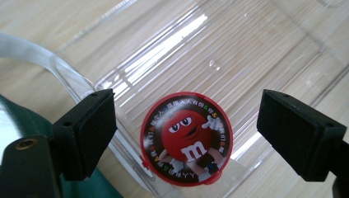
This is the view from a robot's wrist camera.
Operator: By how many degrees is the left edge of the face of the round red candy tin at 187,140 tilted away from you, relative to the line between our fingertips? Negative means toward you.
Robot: 0
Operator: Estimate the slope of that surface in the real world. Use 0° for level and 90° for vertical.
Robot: 3°.
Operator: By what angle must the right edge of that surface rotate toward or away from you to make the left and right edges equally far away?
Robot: Turn it toward me by 4°.
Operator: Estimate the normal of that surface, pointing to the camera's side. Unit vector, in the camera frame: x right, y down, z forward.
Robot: [0.00, -0.22, -0.98]
